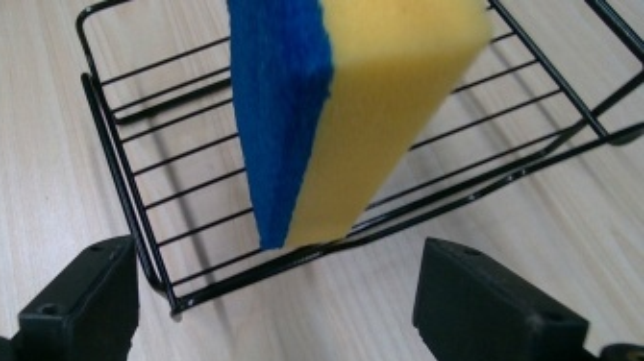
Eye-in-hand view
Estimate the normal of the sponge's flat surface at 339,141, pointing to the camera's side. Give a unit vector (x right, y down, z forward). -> [0.21, 0.89, -0.41]
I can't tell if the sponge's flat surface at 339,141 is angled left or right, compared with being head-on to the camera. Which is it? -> right
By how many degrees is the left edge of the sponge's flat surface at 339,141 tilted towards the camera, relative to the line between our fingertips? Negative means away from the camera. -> 8
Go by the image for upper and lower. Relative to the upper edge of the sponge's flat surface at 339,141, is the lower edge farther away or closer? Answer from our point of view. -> farther away
